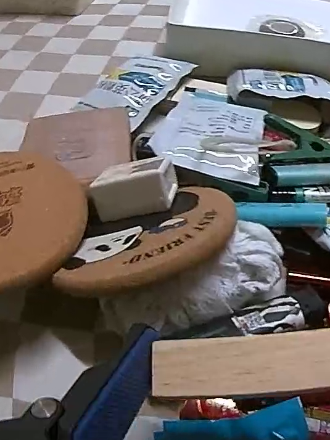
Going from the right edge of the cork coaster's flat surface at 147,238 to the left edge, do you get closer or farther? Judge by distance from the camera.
Farther.
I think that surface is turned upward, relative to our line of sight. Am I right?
Yes.
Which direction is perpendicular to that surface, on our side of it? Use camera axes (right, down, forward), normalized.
(-0.25, -0.90, -0.37)
